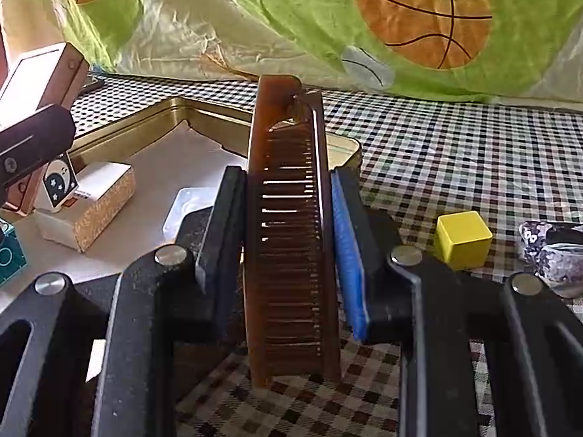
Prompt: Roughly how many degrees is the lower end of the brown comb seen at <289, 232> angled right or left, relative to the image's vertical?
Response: 0 deg

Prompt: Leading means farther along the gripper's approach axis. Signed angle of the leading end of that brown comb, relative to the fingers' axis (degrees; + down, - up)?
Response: -37

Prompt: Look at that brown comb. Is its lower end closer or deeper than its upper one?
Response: closer

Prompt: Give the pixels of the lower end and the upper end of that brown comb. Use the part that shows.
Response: <290, 386> and <288, 75>

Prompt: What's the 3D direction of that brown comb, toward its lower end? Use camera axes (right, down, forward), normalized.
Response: (0.01, 0.95, -0.30)

